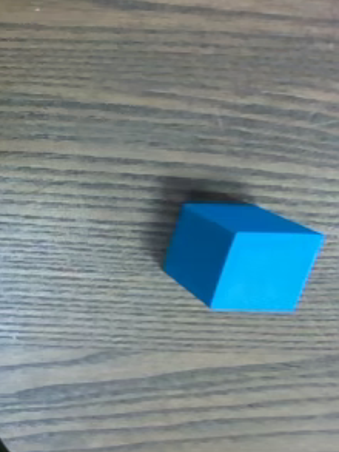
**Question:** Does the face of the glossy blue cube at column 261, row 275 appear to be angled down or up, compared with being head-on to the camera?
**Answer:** down

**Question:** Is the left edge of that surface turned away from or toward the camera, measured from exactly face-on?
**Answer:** toward

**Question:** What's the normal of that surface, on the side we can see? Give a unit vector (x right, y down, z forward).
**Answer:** x=0.50, y=0.34, z=-0.79

